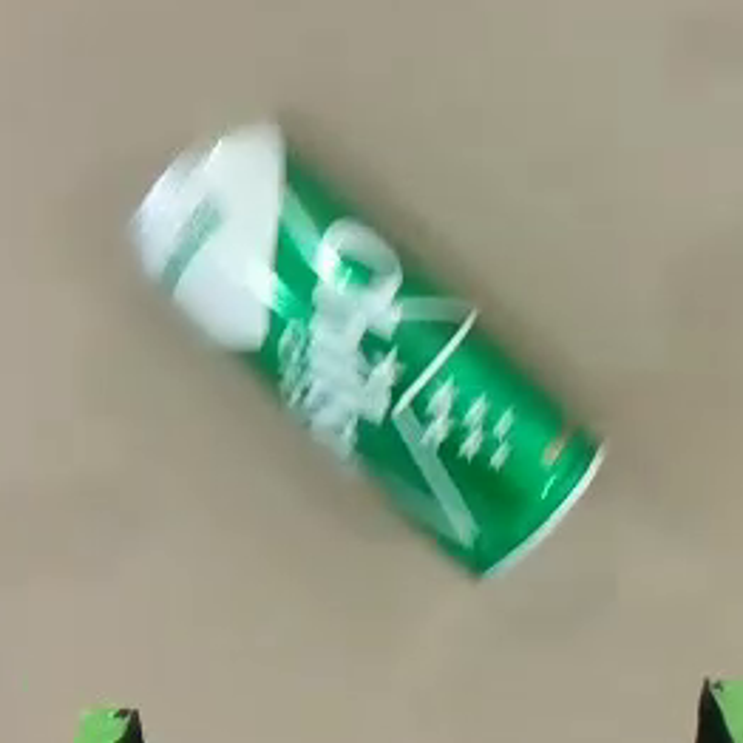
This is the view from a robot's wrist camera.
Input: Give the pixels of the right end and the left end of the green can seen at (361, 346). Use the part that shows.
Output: (551, 528) and (170, 166)
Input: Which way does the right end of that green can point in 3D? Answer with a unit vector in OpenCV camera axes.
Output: (0.72, 0.69, 0.06)
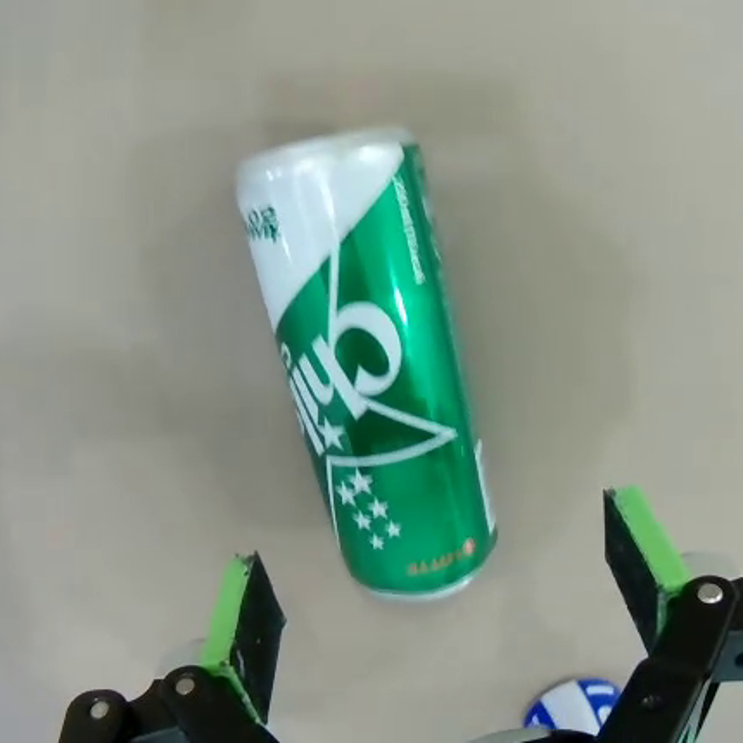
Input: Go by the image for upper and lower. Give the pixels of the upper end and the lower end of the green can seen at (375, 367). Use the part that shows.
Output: (319, 136) and (433, 597)
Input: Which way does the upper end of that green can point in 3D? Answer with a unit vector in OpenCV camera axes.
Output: (-0.23, -0.92, -0.31)
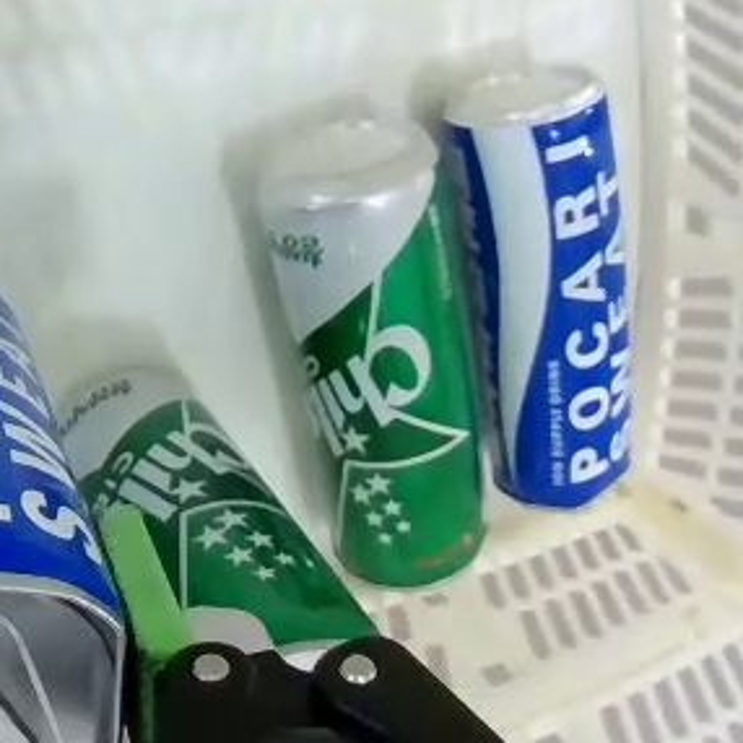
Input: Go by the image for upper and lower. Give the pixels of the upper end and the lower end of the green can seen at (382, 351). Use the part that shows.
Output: (330, 121) and (416, 585)
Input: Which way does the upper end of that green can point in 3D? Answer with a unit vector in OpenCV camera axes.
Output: (-0.17, -0.87, -0.46)
